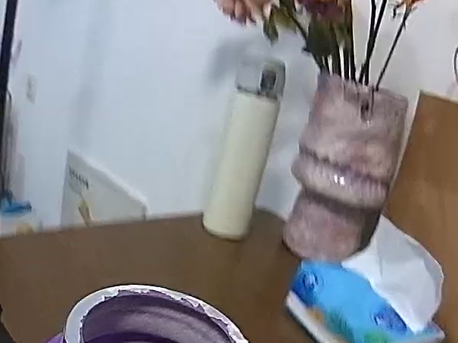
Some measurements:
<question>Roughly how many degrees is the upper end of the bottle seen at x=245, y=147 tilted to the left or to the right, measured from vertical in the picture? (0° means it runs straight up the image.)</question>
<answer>14° right.</answer>
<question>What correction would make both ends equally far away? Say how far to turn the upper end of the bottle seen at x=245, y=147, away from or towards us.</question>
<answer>Turn it 13° away from us.</answer>
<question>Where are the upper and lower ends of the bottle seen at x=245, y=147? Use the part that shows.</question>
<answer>x=266, y=57 and x=222, y=237</answer>
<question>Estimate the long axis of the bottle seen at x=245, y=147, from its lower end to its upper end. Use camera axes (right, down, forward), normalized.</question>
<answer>x=0.23, y=-0.93, z=-0.27</answer>
